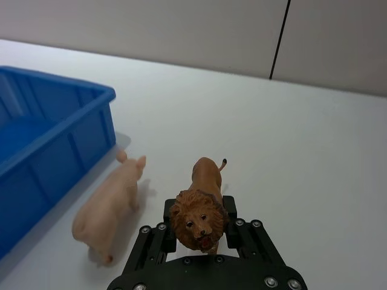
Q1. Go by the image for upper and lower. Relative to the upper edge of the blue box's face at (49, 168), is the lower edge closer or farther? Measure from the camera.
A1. farther

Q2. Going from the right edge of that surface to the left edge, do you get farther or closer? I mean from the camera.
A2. closer

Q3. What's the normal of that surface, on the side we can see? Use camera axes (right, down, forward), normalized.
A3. x=0.94, y=0.30, z=-0.17

